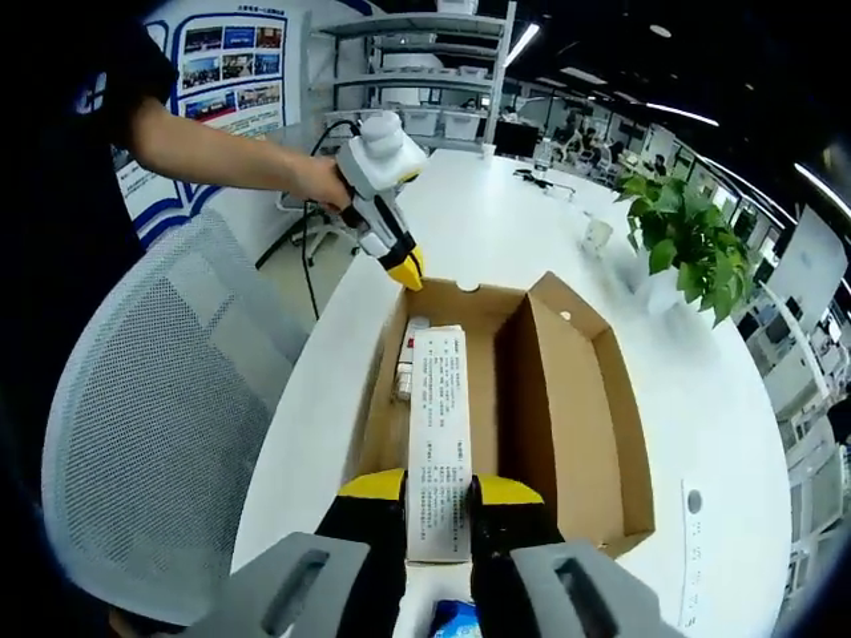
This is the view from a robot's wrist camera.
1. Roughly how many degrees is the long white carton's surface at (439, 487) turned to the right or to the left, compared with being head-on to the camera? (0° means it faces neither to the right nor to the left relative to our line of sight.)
left by 5 deg
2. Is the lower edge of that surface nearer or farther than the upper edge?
nearer
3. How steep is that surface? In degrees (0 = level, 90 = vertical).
12 deg
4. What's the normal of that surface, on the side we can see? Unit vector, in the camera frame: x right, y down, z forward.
(-0.12, -0.78, -0.62)
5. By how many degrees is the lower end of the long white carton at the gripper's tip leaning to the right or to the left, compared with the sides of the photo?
left by 2 deg
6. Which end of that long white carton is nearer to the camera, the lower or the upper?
lower
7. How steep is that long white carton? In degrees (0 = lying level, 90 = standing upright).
5 deg
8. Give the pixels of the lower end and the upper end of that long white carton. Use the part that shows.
(434, 562) and (445, 325)
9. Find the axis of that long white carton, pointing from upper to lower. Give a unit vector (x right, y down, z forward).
(-0.08, 0.65, -0.75)
